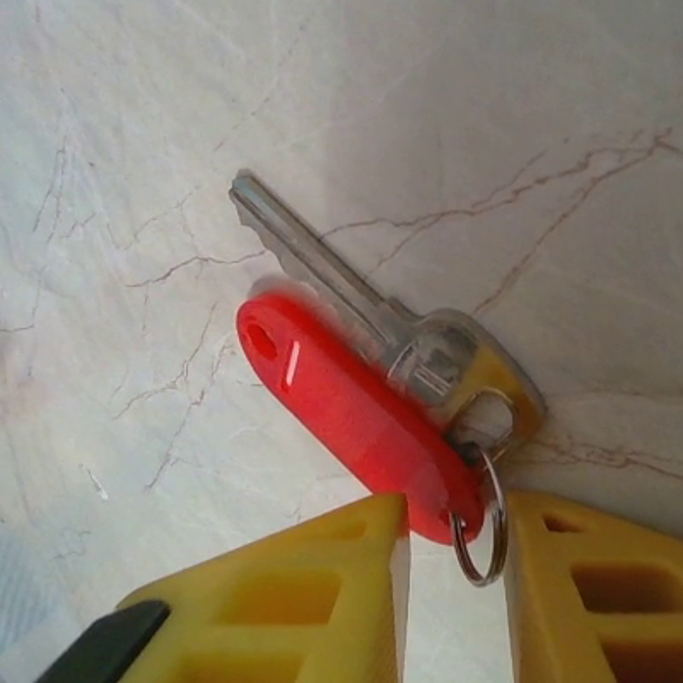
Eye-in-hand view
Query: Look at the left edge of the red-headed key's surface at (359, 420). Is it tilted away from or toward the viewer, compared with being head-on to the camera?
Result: away
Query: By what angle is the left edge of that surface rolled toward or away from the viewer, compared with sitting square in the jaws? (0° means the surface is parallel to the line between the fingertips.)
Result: 36 deg away
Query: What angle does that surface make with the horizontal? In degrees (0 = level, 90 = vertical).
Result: 3 deg
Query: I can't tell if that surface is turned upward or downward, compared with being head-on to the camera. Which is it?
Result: down
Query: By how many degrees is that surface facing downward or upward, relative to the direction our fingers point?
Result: 2 deg down
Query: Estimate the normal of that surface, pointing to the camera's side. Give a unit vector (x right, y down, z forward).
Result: x=-0.69, y=0.45, z=-0.57
